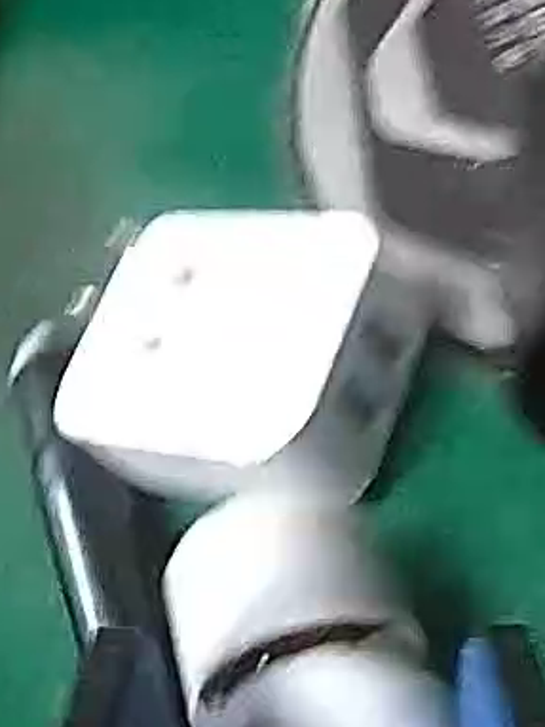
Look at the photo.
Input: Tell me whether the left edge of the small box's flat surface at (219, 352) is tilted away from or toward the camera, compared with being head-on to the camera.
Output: Away.
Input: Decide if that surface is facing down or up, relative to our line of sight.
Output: Up.
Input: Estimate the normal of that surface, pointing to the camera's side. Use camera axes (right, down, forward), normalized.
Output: x=-0.44, y=-0.50, z=-0.75
